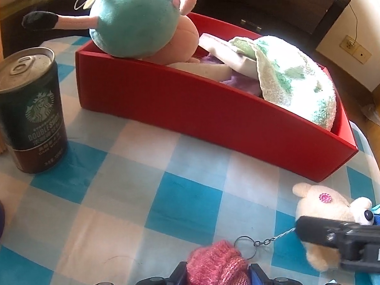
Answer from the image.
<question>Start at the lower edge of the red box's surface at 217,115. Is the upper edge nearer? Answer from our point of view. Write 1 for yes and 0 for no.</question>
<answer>1</answer>
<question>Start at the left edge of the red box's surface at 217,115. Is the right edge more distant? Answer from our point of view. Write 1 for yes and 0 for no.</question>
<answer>0</answer>
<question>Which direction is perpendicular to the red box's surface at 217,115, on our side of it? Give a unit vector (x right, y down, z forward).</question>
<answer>[-0.21, 0.71, -0.68]</answer>
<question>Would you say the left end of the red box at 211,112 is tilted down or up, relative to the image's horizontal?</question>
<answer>up</answer>
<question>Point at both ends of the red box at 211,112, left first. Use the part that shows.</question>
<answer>68,76 and 347,172</answer>
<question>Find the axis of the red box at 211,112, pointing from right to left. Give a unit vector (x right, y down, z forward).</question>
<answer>[-0.95, -0.31, -0.03]</answer>
